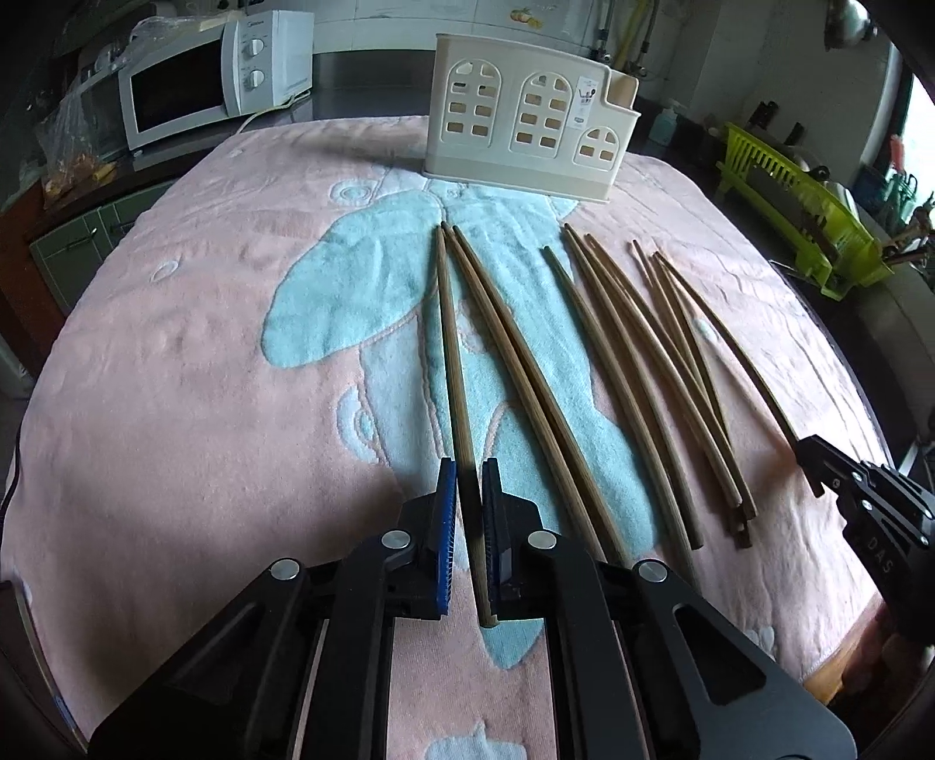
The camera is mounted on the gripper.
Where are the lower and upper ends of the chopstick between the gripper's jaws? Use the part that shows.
(487, 627) and (438, 226)
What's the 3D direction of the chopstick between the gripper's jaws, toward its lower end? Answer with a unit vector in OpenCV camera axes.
x=0.12, y=0.81, z=-0.57
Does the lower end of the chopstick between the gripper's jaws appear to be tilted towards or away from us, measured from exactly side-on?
towards
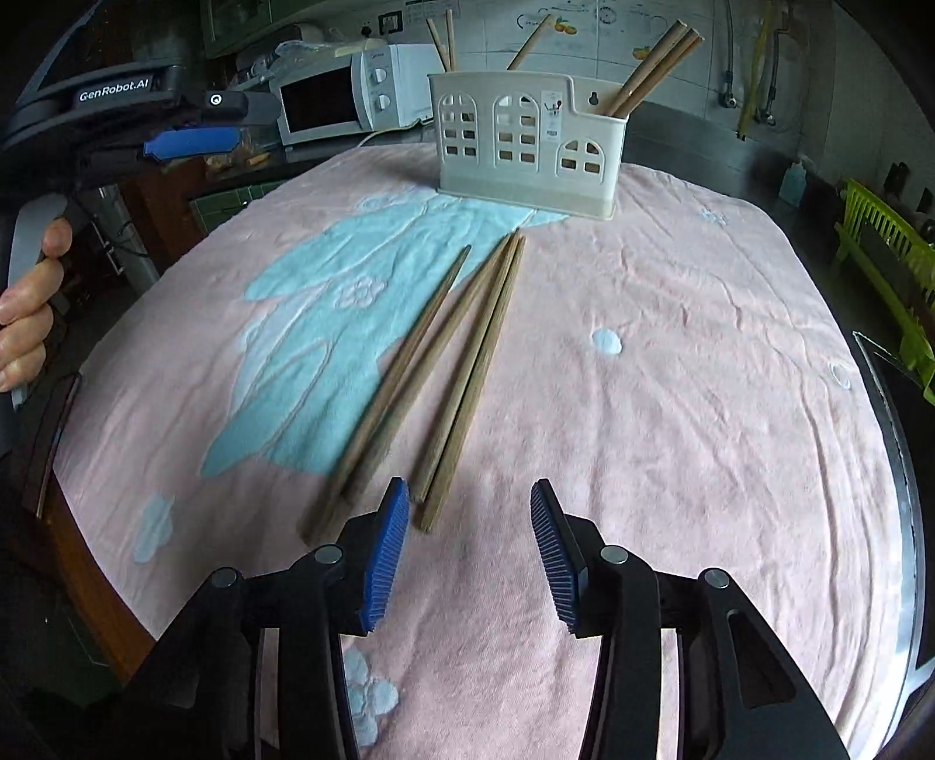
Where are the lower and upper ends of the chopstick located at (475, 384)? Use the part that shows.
(425, 531) and (524, 237)
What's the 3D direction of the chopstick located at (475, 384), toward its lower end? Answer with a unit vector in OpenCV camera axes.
x=-0.27, y=0.75, z=-0.60
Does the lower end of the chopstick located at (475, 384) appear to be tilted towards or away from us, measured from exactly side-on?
towards
